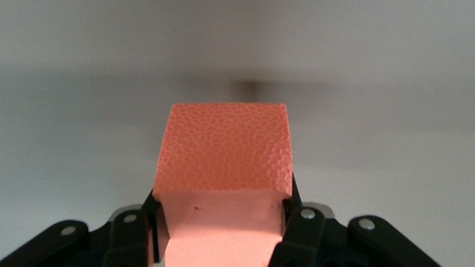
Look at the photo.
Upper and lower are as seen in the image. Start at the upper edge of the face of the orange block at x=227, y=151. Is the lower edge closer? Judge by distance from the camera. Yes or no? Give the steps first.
Normal (right, down, forward): x=-0.03, y=-0.67, z=-0.74
Result: Yes.
